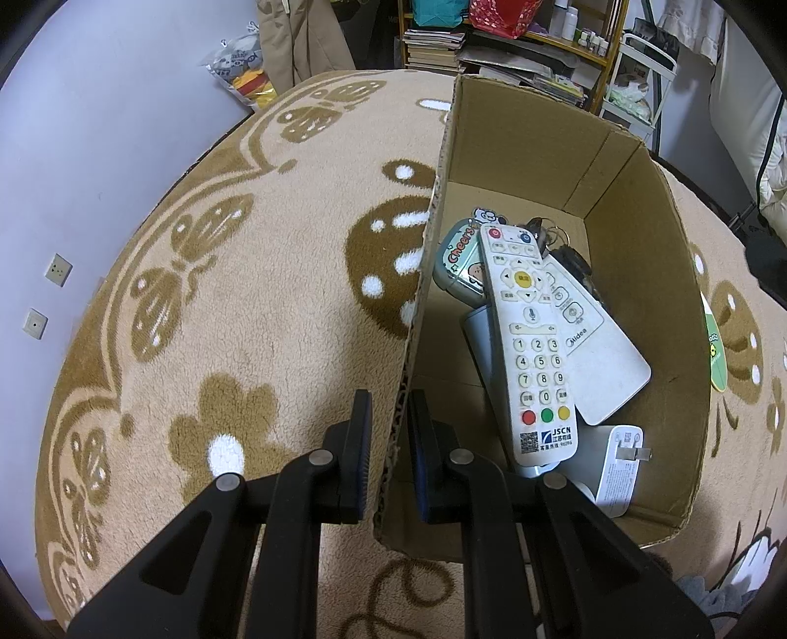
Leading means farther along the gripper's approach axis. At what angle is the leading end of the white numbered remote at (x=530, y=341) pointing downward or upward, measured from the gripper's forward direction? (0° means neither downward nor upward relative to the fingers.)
51 deg upward
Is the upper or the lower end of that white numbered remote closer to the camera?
the lower end
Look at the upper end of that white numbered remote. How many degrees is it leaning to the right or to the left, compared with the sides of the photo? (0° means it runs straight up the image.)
11 deg to the left
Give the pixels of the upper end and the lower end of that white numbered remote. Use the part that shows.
(x=499, y=220) and (x=546, y=465)
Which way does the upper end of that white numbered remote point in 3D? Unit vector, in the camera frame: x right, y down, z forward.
(-0.04, -0.91, 0.40)
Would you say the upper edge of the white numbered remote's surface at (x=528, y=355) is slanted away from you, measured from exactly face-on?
yes
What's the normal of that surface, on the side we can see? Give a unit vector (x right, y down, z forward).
(0.06, -0.40, -0.91)
